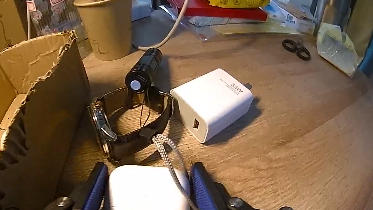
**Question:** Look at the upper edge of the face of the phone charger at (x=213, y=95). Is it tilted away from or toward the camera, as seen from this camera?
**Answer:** away

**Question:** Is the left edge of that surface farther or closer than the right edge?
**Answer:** closer

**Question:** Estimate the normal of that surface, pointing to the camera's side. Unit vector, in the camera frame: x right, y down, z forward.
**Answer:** [0.09, -0.68, -0.73]

